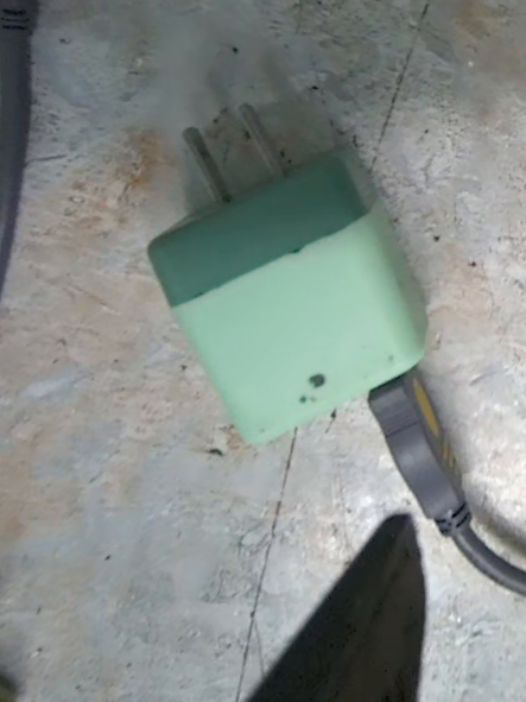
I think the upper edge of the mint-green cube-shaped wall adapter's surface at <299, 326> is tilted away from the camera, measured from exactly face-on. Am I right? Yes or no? No
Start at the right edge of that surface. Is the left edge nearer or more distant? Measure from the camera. More distant
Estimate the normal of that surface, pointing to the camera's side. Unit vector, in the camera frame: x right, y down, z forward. (-0.18, 0.36, -0.92)
